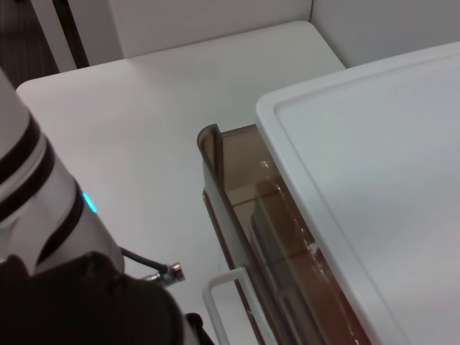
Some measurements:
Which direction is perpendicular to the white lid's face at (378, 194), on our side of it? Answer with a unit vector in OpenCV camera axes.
[0.03, -0.59, -0.81]
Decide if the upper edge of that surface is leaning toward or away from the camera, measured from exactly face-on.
Away.
